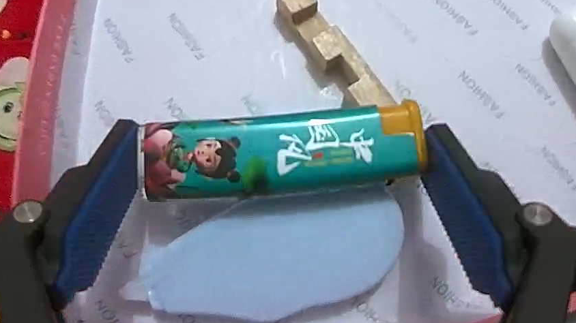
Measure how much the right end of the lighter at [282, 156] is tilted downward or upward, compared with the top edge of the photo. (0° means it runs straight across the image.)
6 deg up
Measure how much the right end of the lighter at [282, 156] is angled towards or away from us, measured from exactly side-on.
2 deg away
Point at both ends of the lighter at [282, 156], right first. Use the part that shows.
[424, 137] and [139, 164]
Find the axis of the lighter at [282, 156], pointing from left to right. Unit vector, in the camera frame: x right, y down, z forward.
x=0.99, y=-0.10, z=0.05
